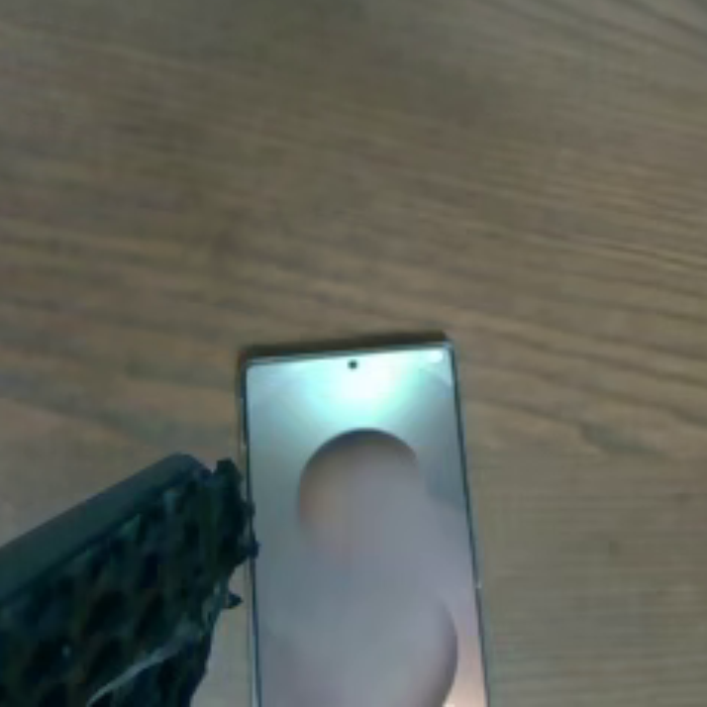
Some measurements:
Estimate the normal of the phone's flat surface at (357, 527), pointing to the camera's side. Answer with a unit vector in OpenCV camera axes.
(0.20, -0.14, -0.97)
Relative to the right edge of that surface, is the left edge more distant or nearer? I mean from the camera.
nearer
